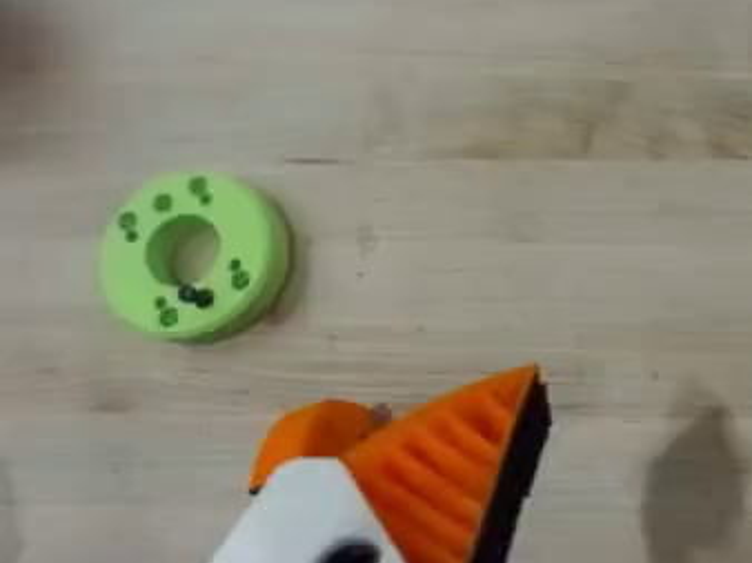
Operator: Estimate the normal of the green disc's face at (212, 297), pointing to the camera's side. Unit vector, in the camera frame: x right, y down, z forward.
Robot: x=-0.39, y=-0.24, z=-0.89
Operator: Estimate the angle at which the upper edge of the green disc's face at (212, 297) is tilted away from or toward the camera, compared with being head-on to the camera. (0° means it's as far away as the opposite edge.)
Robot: Away by 15°.
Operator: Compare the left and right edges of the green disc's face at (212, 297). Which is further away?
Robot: Left.
